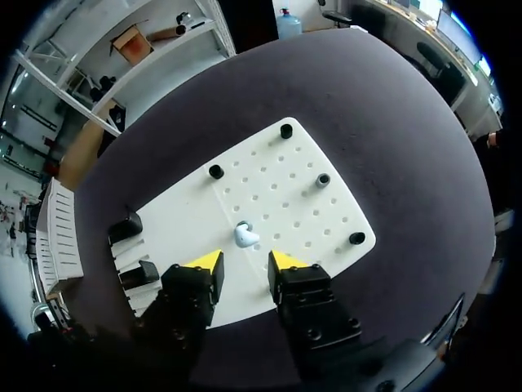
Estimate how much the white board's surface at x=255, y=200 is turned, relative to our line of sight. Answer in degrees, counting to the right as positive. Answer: -10
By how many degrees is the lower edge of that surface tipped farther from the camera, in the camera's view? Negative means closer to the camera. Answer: -12
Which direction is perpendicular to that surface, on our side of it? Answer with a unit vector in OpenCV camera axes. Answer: x=-0.14, y=-0.22, z=-0.96
